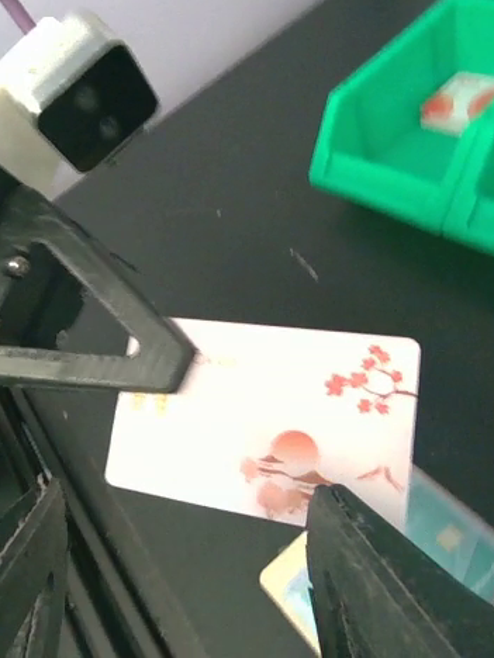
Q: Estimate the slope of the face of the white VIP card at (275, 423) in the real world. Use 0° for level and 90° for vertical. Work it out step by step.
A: Normal (right, down, forward): [-0.22, -0.22, -0.95]
Up: [-0.29, -0.59, -0.76]
Result: 24 degrees.
